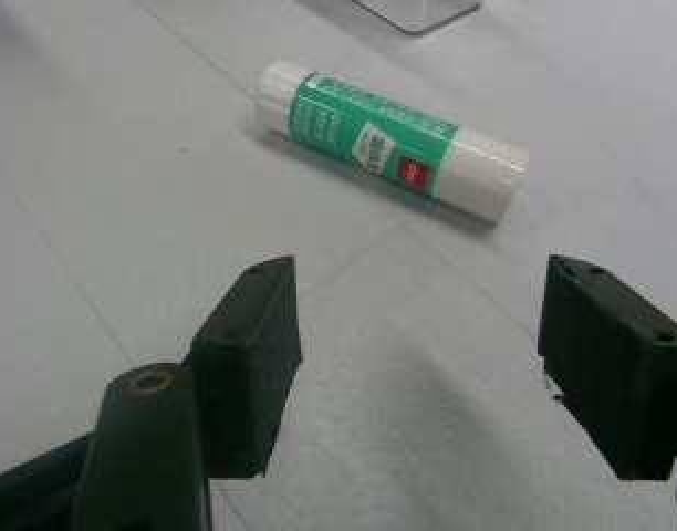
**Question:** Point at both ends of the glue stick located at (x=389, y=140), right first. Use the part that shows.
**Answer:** (x=514, y=191) and (x=259, y=87)

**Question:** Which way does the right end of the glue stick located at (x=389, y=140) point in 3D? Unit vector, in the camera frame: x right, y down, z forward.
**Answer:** (0.87, 0.42, -0.26)

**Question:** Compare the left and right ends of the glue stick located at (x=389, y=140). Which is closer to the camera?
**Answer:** the right end

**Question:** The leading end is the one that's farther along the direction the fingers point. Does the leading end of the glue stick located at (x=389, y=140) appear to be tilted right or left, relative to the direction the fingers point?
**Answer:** left

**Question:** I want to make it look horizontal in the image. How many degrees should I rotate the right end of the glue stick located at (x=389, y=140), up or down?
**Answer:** turn it 22 degrees up

